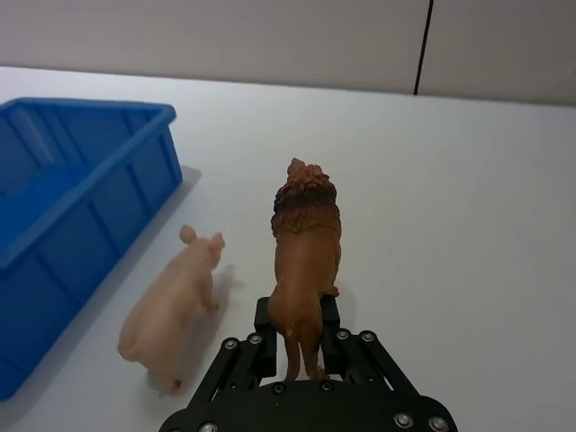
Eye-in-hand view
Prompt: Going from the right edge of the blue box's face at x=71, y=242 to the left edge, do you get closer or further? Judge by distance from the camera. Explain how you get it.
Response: Normal (right, down, forward): [0.97, 0.18, -0.15]
Result: closer

